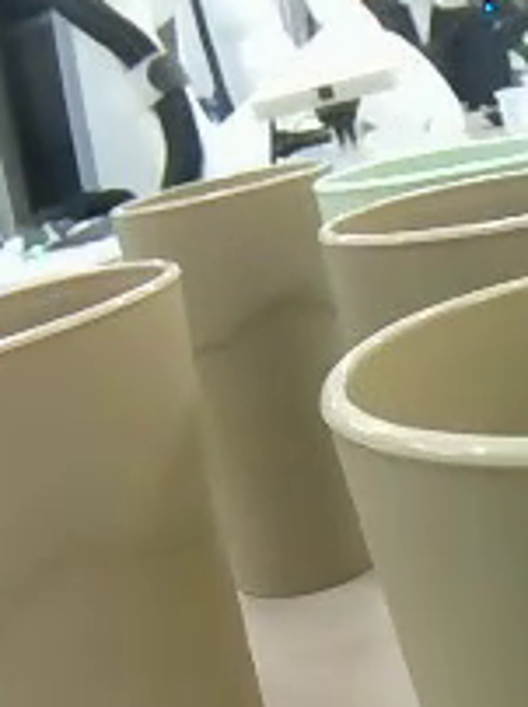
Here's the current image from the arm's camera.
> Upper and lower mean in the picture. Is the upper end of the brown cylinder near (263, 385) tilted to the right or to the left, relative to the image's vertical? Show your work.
Ends: upper (236, 174); lower (298, 595)
Result: to the left
